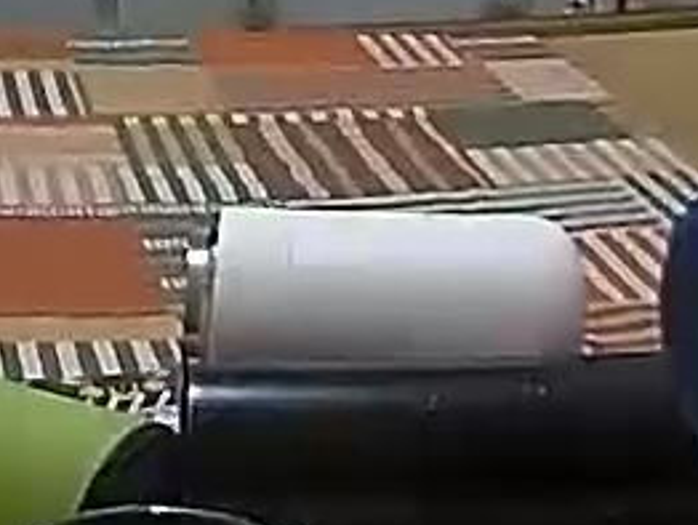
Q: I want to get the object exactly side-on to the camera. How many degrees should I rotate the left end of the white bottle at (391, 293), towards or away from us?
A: Turn it 7 degrees away from us
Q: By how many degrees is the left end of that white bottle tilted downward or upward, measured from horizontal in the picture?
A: 0 degrees
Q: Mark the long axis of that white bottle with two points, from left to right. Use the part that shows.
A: (194, 289) and (588, 291)
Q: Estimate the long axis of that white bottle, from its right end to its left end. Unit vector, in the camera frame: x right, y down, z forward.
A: (-1.00, -0.03, -0.09)
